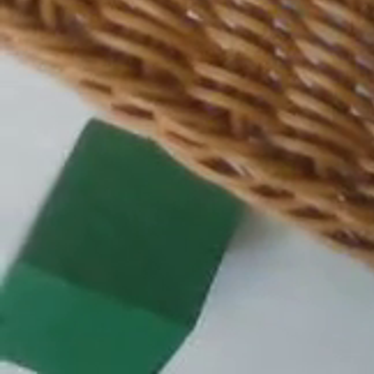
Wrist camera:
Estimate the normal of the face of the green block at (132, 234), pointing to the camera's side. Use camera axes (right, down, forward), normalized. [0.32, -0.47, -0.82]
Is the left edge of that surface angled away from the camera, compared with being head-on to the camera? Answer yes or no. no
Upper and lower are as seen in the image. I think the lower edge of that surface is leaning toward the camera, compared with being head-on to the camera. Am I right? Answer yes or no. yes
